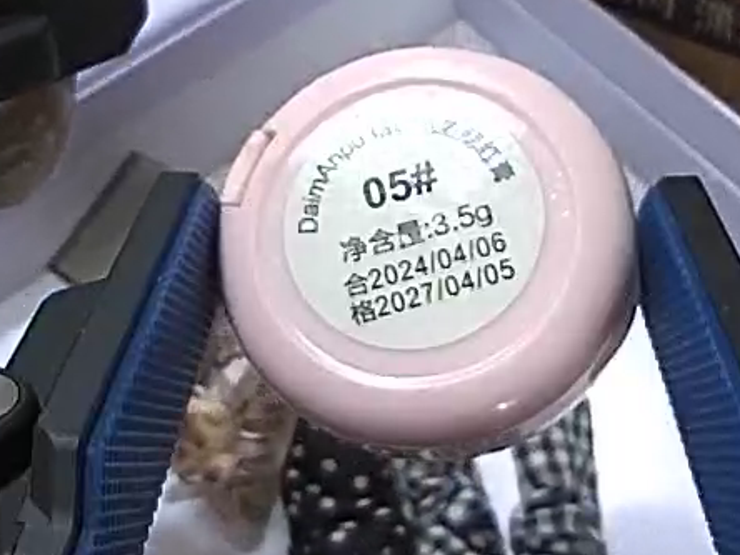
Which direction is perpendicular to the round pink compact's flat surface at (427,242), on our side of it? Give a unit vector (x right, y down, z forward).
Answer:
(-0.23, -0.24, -0.94)
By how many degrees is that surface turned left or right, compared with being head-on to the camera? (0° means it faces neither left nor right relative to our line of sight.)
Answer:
11° left
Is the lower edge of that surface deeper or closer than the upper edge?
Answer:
closer
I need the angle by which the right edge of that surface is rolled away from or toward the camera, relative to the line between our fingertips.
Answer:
10° toward
